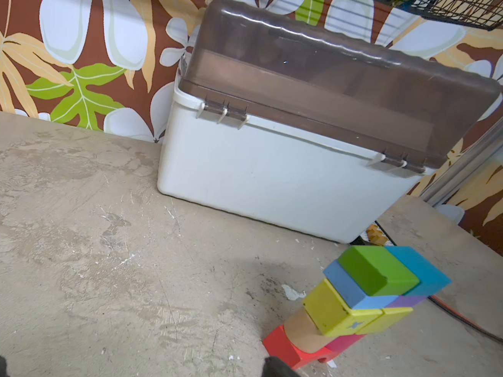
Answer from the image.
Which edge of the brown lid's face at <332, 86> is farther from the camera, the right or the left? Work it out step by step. Normal (right, down, forward): (0.21, 0.47, -0.86)
Result: right
